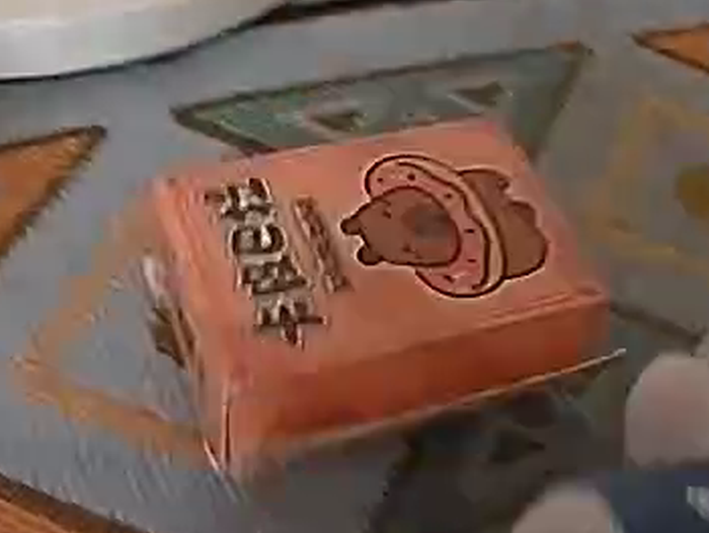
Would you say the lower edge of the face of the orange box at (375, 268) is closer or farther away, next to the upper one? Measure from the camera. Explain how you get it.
Normal (right, down, forward): [0.15, -0.62, -0.77]
Result: Closer
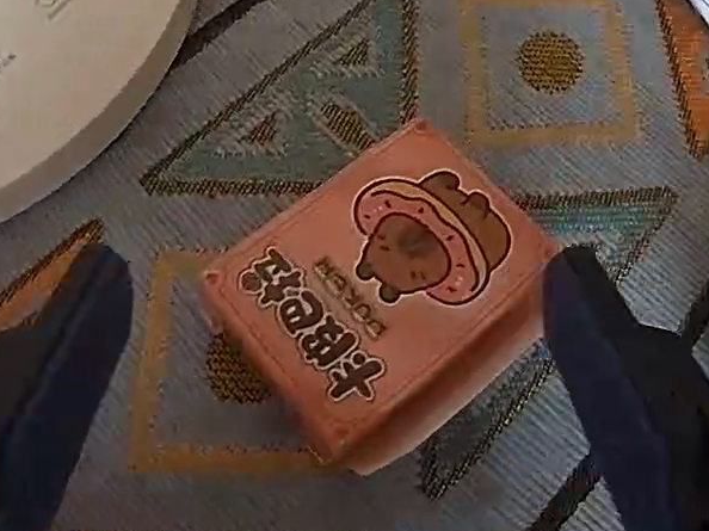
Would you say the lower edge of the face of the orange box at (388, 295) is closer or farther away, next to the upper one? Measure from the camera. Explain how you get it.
Normal (right, down, forward): [0.02, -0.37, -0.93]
Result: Closer
